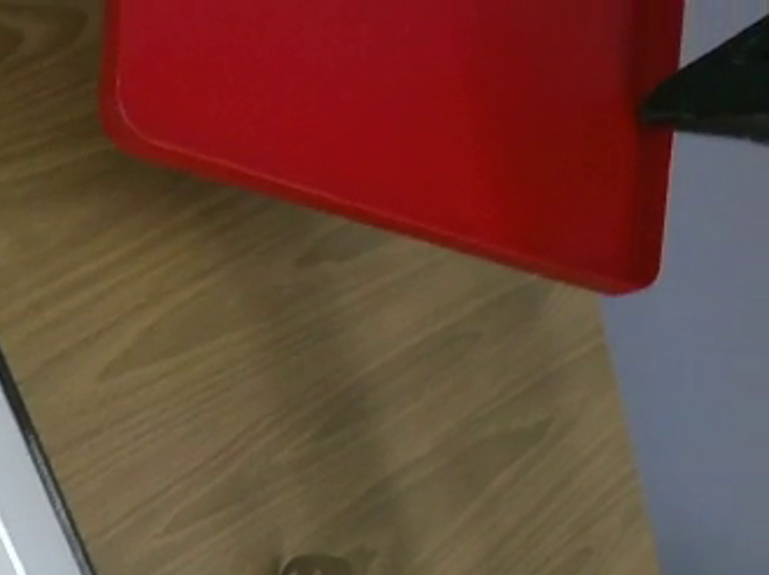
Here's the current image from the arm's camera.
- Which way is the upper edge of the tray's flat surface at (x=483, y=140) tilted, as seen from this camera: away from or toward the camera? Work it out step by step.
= Normal (right, down, forward): (0.66, -0.24, -0.71)
Result: Away.
